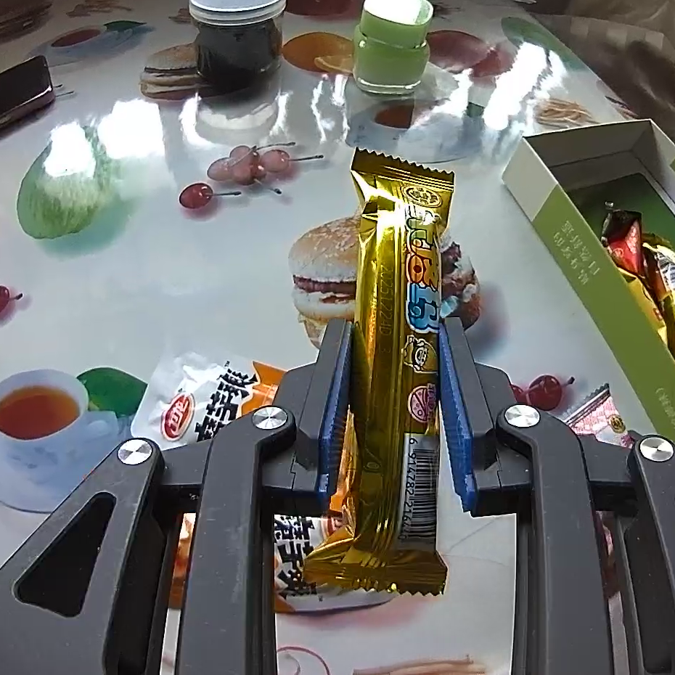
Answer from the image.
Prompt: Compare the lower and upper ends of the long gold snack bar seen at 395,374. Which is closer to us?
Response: Lower

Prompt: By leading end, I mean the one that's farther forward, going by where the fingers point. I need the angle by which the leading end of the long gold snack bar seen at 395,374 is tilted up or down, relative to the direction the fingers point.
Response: 42° up

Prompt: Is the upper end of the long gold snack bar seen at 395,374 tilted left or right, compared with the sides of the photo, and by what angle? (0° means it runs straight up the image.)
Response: 2° right

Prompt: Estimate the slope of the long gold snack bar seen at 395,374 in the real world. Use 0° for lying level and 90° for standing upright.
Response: 6°

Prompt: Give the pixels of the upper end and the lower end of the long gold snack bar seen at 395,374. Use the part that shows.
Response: 401,151 and 388,592

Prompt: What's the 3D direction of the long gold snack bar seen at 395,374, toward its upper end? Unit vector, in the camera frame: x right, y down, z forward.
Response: x=0.08, y=-0.95, z=0.29

